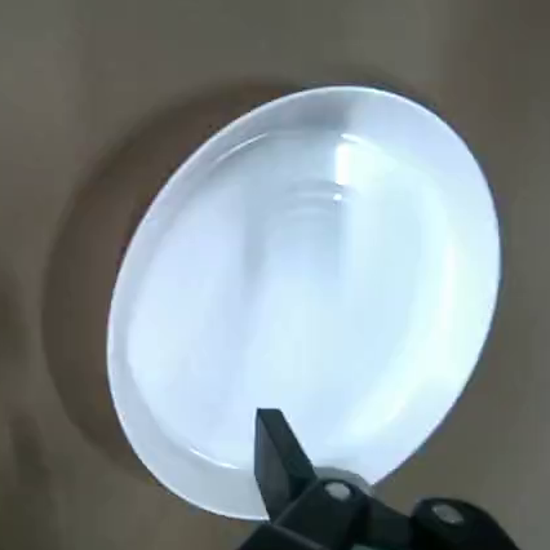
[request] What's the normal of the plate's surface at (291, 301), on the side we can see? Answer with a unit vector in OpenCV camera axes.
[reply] [0.52, 0.27, -0.81]
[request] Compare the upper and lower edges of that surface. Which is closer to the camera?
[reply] Upper
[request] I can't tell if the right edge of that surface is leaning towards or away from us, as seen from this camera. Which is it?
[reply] Away
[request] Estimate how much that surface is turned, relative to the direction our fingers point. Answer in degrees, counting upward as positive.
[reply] -7
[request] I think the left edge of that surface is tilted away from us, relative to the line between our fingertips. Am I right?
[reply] Nope
